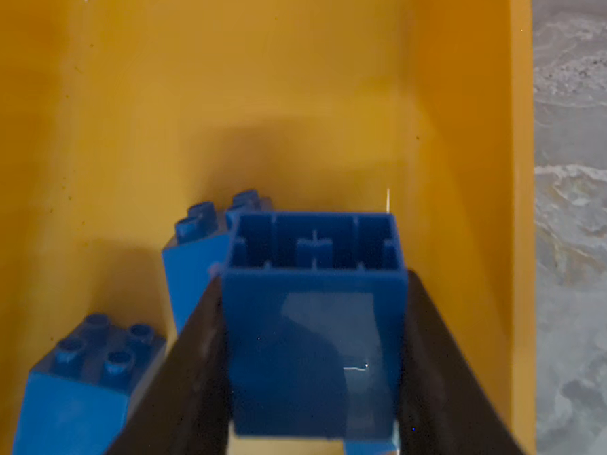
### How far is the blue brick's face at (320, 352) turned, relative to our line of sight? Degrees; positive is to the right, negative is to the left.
-1

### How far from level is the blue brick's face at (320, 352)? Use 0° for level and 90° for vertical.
17°

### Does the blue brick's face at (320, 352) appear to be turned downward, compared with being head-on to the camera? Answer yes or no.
yes

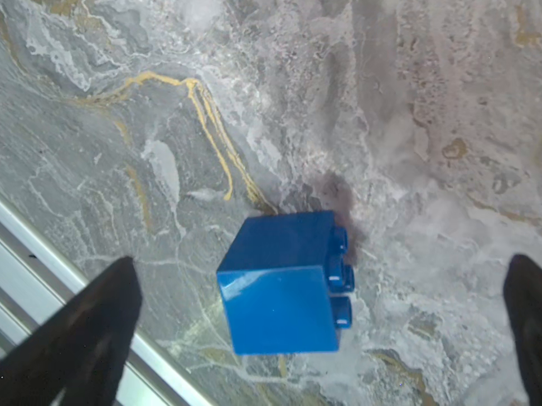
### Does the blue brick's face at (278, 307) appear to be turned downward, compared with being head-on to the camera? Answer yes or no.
yes

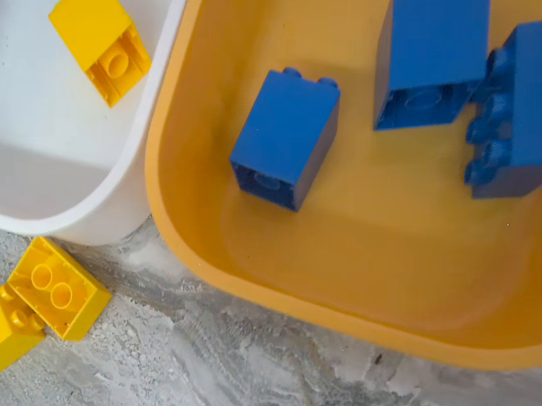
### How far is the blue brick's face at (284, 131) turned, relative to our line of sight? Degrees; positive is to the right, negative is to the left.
-4

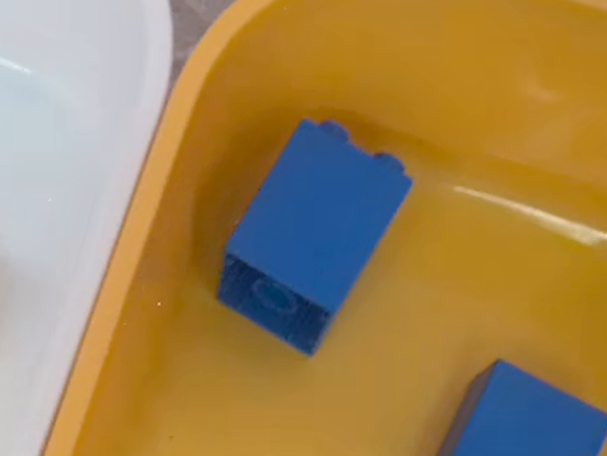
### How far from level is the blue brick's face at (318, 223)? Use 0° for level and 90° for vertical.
2°

